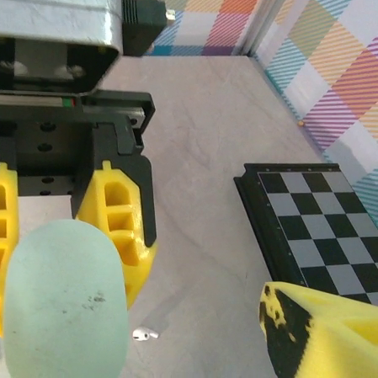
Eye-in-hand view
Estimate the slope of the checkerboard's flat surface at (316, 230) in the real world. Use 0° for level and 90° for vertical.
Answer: 0°
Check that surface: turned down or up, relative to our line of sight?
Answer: up
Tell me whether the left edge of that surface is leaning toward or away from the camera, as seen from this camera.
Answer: toward
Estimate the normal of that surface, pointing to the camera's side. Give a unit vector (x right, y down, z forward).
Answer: x=0.33, y=-0.55, z=-0.77
